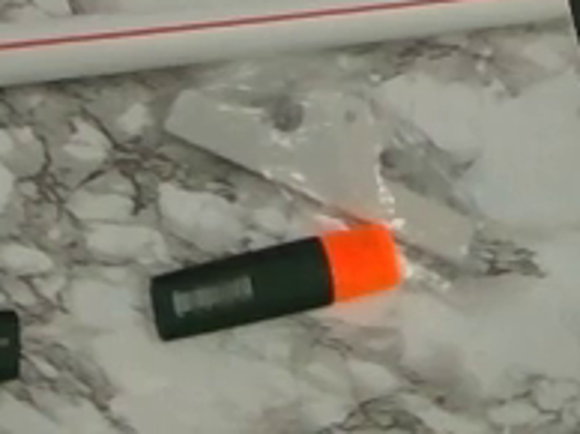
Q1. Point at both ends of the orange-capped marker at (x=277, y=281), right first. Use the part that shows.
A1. (x=398, y=251) and (x=154, y=312)

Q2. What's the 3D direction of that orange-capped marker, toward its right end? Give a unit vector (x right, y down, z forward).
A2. (0.91, -0.19, 0.38)

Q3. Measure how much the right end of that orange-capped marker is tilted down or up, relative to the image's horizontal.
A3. Up by 14°

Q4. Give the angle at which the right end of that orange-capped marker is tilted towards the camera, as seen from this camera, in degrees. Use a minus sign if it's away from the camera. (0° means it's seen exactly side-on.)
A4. -21

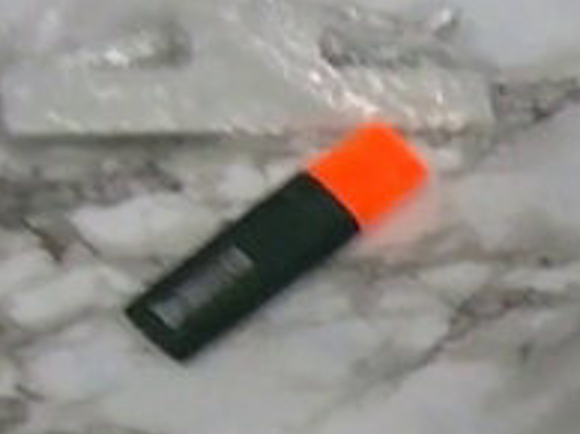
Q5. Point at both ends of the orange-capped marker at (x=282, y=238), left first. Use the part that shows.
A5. (x=148, y=337) and (x=410, y=144)

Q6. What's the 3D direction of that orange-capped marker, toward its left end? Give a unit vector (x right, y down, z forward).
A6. (-0.75, 0.60, -0.27)

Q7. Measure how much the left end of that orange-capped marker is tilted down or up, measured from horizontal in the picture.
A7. Down by 36°

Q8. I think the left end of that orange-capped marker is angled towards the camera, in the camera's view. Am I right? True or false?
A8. True

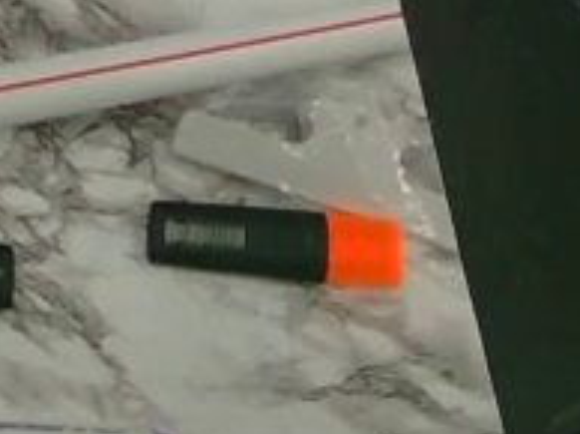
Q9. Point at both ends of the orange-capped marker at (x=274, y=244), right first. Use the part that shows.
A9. (x=405, y=257) and (x=148, y=230)

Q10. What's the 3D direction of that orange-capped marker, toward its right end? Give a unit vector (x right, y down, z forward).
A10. (0.96, 0.07, 0.28)

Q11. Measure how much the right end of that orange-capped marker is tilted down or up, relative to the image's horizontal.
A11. Down by 6°

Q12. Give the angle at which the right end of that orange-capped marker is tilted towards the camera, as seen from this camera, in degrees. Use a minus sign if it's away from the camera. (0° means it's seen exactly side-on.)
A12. -16

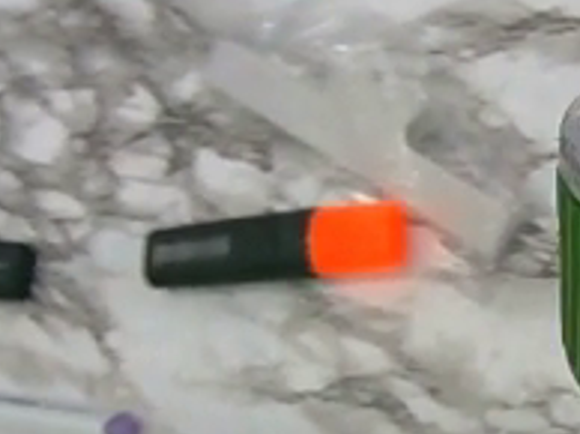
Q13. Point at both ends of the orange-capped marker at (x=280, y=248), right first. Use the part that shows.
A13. (x=408, y=234) and (x=143, y=263)

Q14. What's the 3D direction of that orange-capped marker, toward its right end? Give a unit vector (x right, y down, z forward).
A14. (0.85, -0.12, -0.50)

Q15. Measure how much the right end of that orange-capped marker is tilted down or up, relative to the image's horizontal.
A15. Up by 6°

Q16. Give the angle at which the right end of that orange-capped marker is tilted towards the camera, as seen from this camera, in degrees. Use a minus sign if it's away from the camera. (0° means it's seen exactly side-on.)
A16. 31

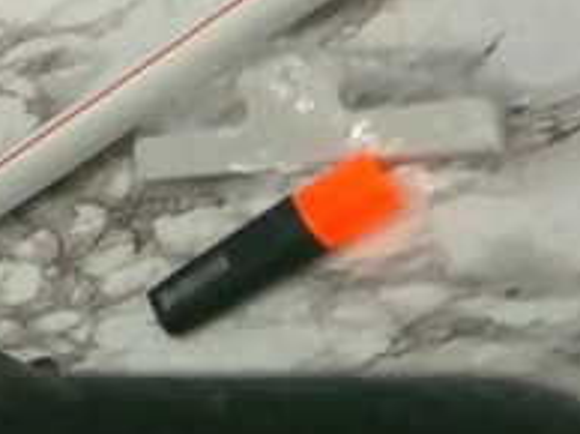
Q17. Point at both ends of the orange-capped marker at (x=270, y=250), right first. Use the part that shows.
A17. (x=389, y=178) and (x=157, y=318)

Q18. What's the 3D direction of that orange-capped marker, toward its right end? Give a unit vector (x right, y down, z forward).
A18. (0.81, -0.56, -0.20)

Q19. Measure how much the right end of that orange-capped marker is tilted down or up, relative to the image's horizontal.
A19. Up by 31°

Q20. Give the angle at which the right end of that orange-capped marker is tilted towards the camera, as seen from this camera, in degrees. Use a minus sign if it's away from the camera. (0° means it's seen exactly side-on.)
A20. 13

